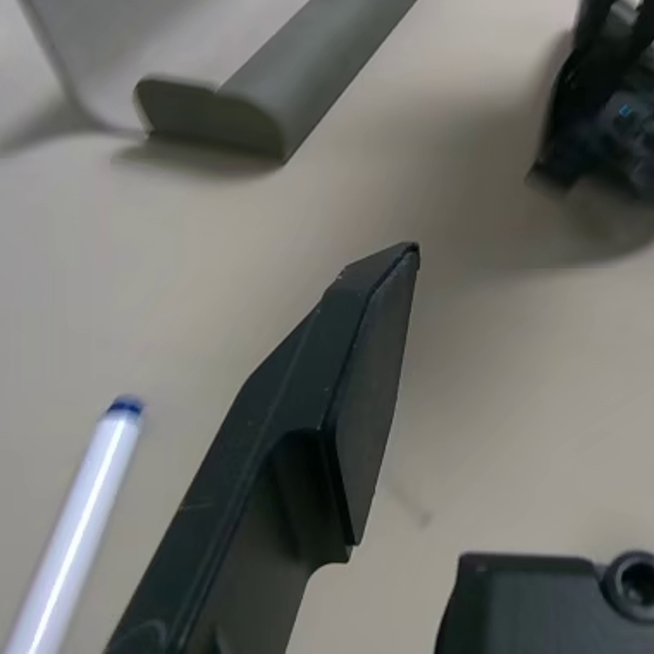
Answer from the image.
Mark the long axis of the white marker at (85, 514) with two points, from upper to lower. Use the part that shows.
(128, 397) and (32, 653)
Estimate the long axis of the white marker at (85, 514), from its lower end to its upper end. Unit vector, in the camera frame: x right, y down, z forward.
[0.12, -0.83, 0.55]
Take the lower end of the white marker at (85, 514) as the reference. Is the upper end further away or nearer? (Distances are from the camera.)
further away
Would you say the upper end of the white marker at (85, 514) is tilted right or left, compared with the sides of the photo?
right
